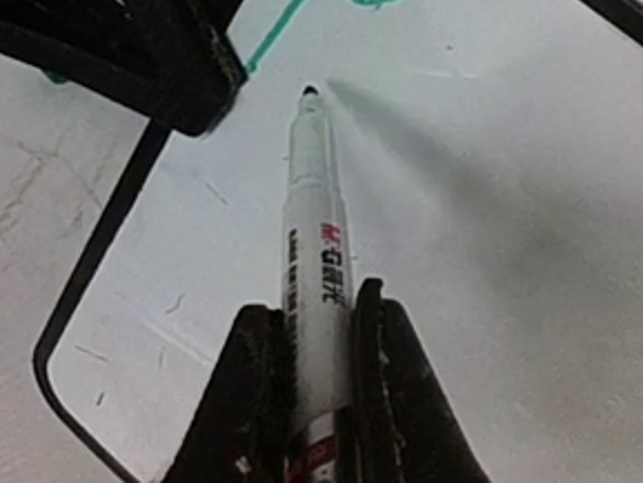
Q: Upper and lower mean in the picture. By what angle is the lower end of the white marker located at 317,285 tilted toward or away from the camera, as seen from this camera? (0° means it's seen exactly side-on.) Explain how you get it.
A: Ends: lower 325,482; upper 310,87
Axis, upper to lower (right, down, forward): [0.03, 0.64, -0.77]
Result: Toward by 51 degrees
